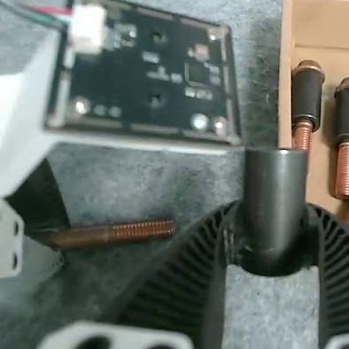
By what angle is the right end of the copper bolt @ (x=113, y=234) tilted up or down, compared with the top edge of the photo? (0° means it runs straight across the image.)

7 deg up

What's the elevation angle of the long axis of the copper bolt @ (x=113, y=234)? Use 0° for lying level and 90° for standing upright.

5 deg

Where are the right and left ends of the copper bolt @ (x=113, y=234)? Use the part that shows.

(x=175, y=226) and (x=43, y=242)

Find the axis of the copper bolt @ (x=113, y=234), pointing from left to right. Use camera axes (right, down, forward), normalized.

[1.00, -0.07, -0.01]

